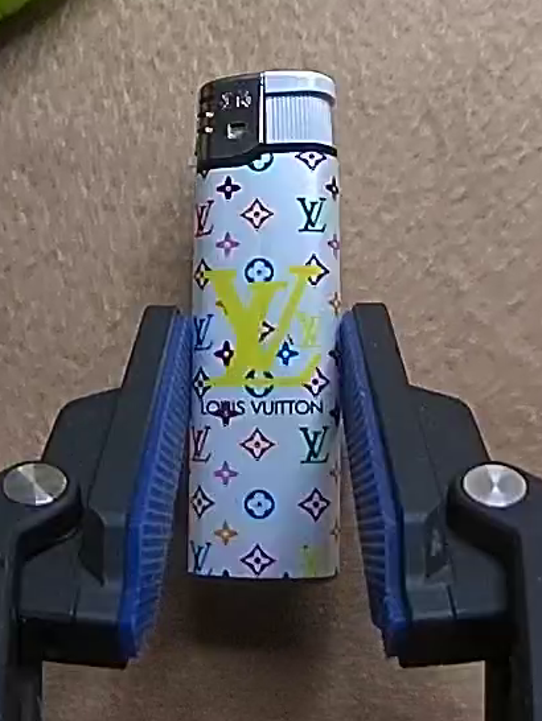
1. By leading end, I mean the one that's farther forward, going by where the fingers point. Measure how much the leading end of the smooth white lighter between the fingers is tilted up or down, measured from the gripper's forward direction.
52° up
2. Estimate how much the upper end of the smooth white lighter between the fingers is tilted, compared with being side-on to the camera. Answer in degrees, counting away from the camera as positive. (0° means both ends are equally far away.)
9
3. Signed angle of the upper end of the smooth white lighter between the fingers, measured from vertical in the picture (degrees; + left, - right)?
-1
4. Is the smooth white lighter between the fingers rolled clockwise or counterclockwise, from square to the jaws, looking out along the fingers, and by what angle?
1° clockwise
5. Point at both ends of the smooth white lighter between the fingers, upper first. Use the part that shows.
(266, 71) and (260, 580)
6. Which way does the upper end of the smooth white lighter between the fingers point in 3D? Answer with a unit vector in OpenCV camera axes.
[0.01, -0.99, 0.10]
